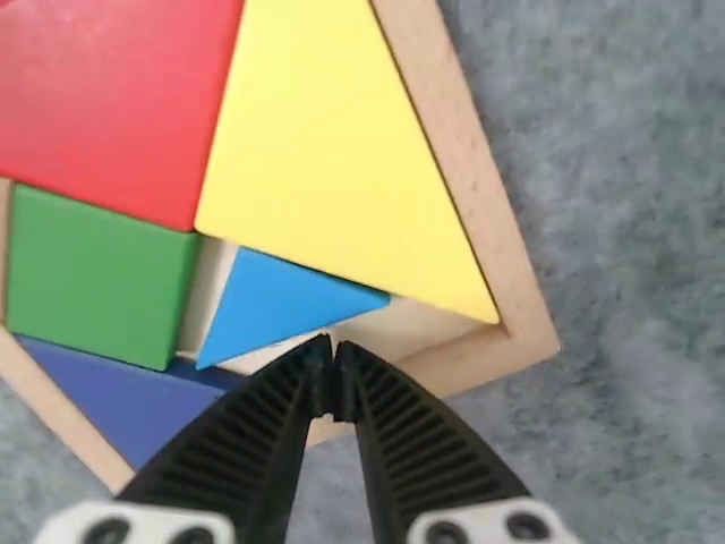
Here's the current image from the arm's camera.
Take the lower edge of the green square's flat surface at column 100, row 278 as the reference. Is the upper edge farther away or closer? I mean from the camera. Closer
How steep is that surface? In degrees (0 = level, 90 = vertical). 2°
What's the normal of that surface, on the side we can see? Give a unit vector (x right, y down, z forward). [0.02, 0.43, -0.90]
